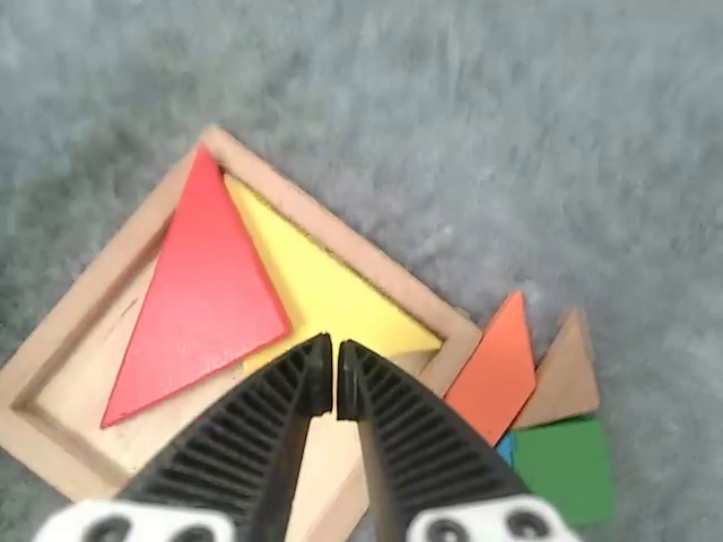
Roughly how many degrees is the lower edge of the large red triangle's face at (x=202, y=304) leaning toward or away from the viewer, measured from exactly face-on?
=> 5 deg toward the viewer
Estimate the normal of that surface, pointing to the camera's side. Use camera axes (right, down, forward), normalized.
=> x=0.00, y=-0.15, z=-0.99
